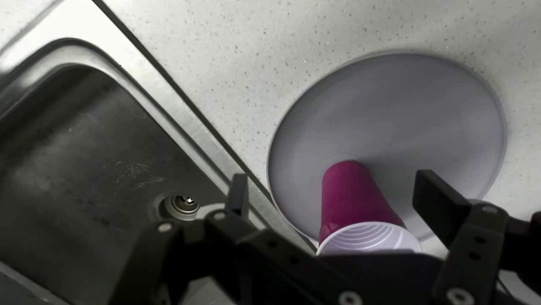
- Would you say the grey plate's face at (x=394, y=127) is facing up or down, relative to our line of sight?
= down
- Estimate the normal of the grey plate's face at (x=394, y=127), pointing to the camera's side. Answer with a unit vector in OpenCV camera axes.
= [-0.02, 0.51, -0.86]
